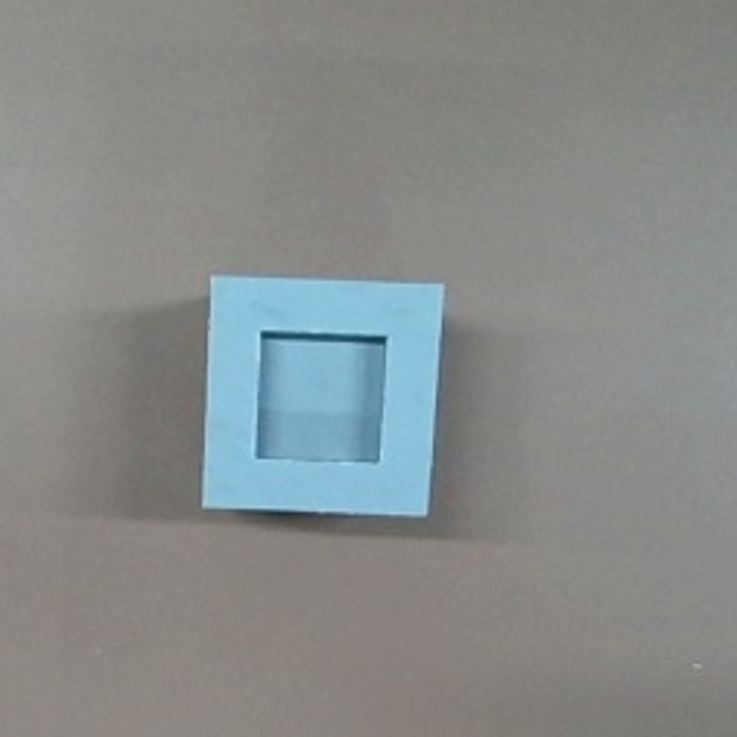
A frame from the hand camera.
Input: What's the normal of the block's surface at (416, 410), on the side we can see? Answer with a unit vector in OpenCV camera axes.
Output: (0.11, 0.01, -0.99)
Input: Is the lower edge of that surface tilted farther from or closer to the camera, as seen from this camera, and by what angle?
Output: farther from the camera by 2 degrees
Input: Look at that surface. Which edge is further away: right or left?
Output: the right edge
